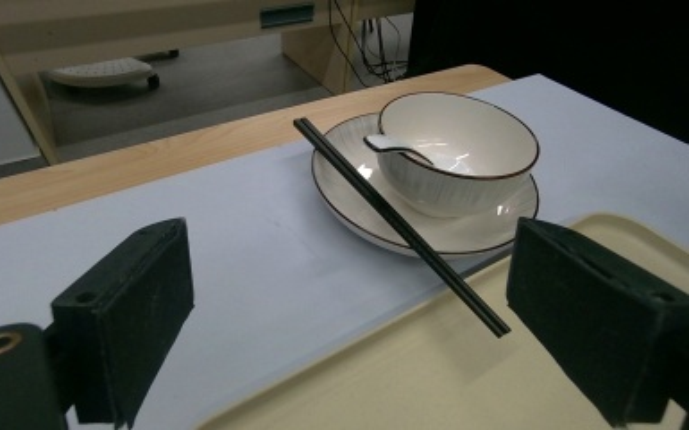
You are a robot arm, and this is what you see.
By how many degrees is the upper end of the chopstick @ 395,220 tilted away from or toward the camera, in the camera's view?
Away by 32 degrees.
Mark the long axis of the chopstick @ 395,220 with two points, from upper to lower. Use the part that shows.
296,118 and 505,333
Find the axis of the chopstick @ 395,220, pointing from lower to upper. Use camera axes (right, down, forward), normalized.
(-0.55, -0.63, 0.55)
